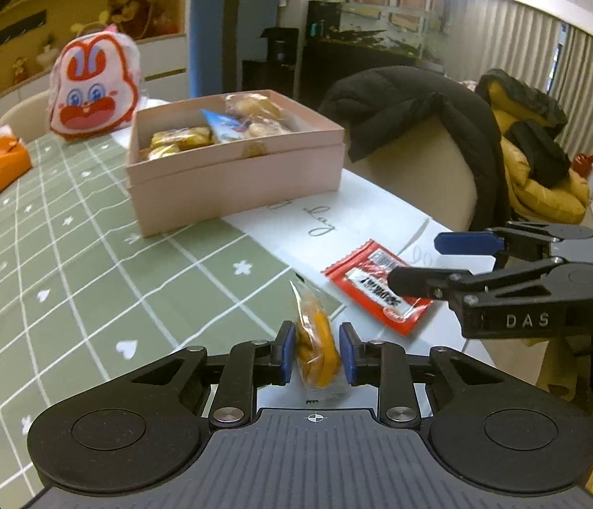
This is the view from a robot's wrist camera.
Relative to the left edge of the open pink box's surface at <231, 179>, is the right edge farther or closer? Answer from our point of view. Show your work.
Normal (right, down, forward): [0.45, 0.58, -0.68]
Result: farther
